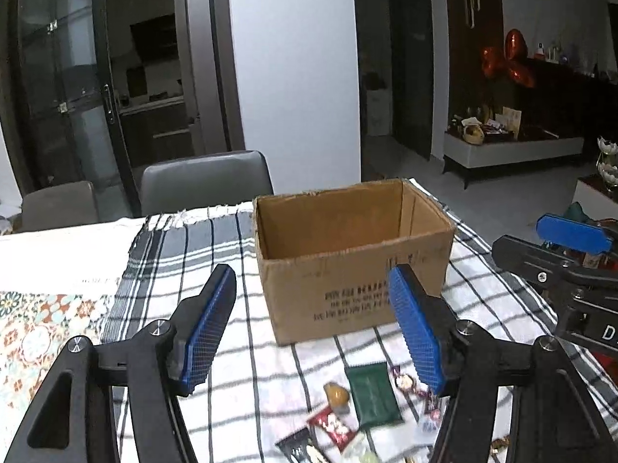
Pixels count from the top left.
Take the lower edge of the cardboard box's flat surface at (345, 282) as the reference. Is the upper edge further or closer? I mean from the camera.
Closer.
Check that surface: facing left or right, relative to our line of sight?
Right.
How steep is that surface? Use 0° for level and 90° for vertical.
88 degrees.
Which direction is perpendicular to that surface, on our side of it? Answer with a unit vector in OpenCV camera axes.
x=0.17, y=0.56, z=-0.81
